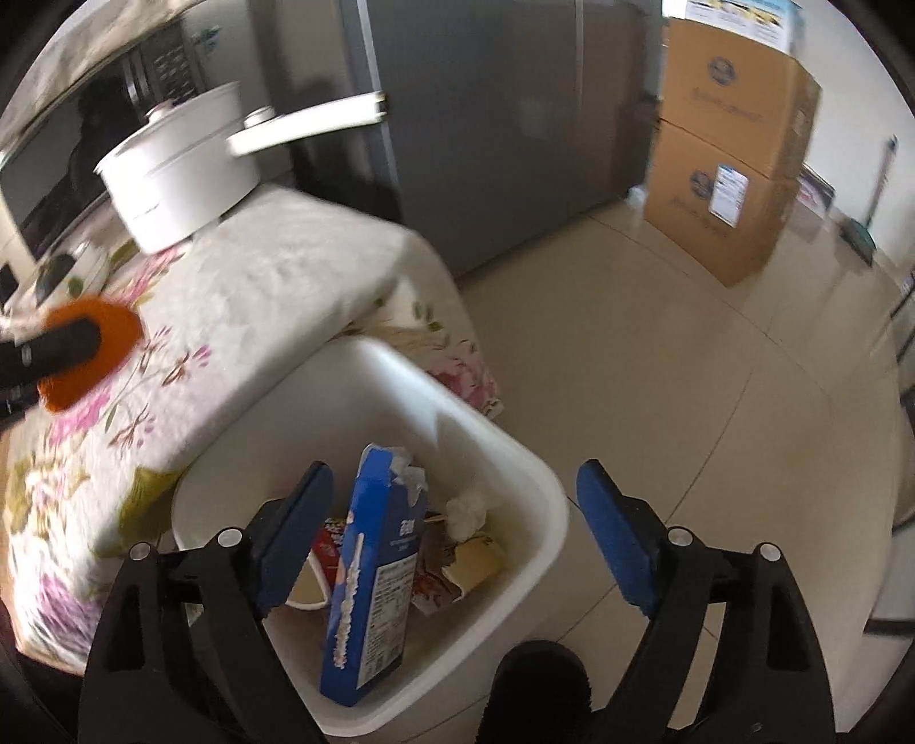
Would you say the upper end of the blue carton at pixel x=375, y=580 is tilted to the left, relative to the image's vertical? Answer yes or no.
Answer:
No
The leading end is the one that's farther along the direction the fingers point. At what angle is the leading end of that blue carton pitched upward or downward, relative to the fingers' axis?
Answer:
57° up
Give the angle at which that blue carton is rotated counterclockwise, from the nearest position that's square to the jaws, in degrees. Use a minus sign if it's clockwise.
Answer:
-12
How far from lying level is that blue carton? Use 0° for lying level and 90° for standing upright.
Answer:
15°
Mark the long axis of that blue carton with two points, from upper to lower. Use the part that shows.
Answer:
x=401, y=448 and x=356, y=707
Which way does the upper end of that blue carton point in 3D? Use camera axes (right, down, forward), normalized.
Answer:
x=0.18, y=-0.94, z=0.31
